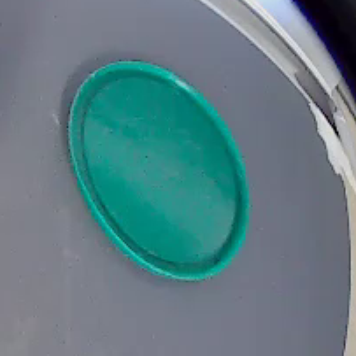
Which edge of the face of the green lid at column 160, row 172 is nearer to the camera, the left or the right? the left edge
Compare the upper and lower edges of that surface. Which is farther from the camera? the upper edge
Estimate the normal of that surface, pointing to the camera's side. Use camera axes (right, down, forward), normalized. (0.50, -0.29, -0.82)
